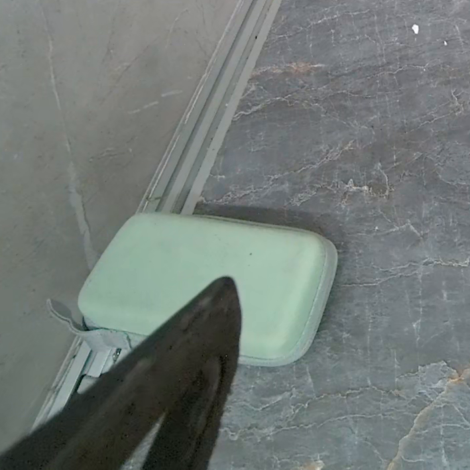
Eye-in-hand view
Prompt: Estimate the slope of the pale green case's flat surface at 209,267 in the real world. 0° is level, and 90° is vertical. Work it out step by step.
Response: Normal (right, down, forward): x=-0.51, y=-0.35, z=-0.79
Up: x=-0.47, y=-0.22, z=-0.86
Result: 9°

